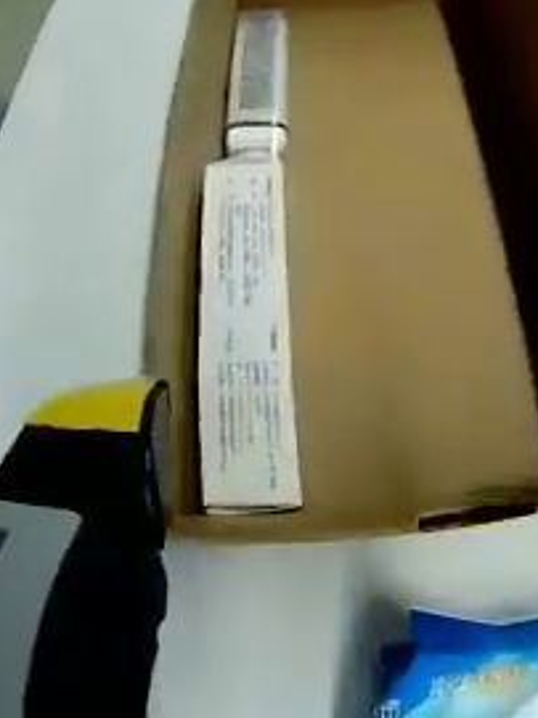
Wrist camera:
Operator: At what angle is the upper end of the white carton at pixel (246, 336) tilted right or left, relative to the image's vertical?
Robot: Left by 2 degrees
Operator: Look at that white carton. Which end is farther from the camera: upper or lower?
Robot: Upper
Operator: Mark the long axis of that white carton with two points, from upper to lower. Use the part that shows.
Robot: (242, 157) and (258, 512)
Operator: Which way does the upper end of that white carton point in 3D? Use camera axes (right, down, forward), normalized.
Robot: [-0.05, -0.96, 0.27]
